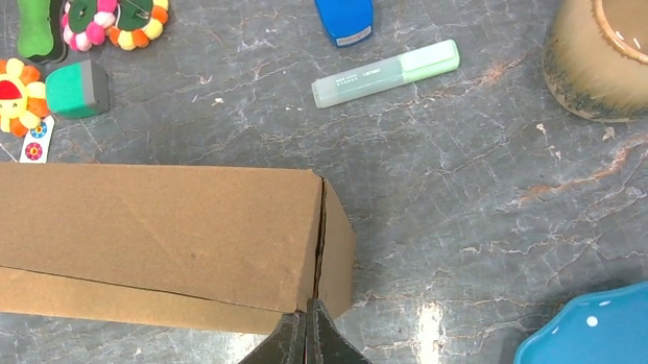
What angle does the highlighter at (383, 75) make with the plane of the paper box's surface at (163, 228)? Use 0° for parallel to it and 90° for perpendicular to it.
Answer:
9°
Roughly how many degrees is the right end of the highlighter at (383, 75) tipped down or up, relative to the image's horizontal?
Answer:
up by 17°
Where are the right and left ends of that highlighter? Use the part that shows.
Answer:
(459, 52) and (314, 97)
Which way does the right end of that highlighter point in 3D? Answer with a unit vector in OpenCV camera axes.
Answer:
(0.96, -0.26, -0.12)
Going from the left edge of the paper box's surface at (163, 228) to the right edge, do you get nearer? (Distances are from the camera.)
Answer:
yes
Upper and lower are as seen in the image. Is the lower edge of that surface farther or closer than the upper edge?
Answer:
closer
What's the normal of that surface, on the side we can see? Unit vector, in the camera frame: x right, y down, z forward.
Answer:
(-0.10, -0.56, -0.82)
